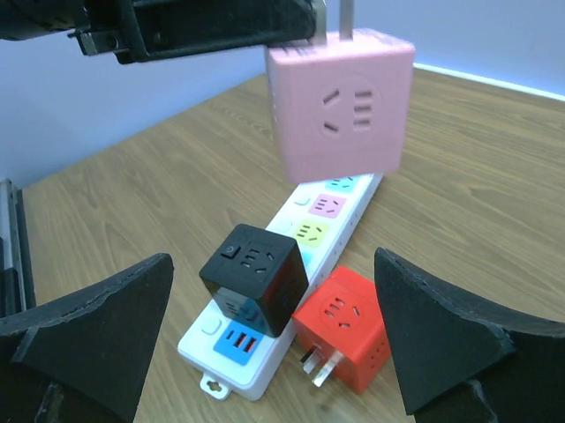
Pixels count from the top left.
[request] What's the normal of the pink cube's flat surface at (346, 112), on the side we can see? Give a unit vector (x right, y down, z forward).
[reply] [0.12, 0.54, -0.83]
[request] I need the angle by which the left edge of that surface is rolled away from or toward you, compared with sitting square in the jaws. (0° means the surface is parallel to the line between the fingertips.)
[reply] 7 degrees toward.
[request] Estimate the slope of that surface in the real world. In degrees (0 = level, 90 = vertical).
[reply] 82 degrees.
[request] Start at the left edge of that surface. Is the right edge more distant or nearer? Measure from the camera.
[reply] More distant.
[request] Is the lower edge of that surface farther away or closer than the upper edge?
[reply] Farther away.
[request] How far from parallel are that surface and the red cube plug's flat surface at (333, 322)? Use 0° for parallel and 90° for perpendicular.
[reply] 82 degrees.
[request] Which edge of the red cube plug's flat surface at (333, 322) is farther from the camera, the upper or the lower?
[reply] Upper.
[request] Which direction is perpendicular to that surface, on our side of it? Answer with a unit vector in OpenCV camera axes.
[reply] [-0.21, -0.73, -0.66]
